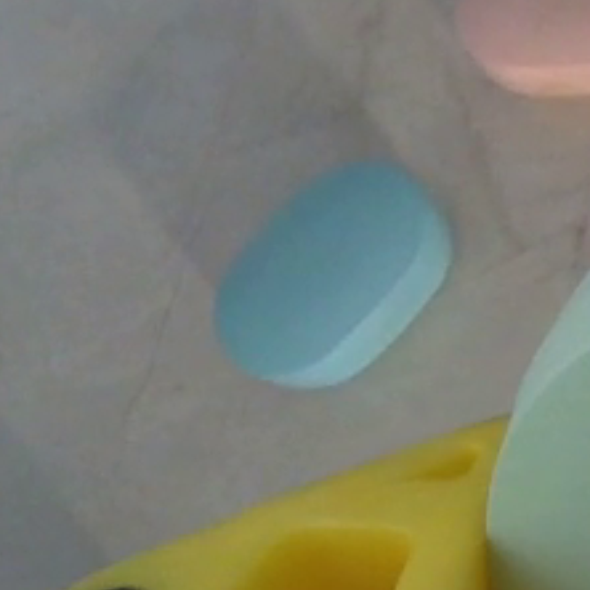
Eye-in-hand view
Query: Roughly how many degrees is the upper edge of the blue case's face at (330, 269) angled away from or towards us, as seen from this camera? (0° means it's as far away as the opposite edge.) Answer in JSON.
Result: {"direction": "away", "degrees": 19}
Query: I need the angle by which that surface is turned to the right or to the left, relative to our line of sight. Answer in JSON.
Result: {"direction": "left", "degrees": 27}
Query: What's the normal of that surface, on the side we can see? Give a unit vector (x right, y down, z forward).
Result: [-0.46, -0.27, -0.85]
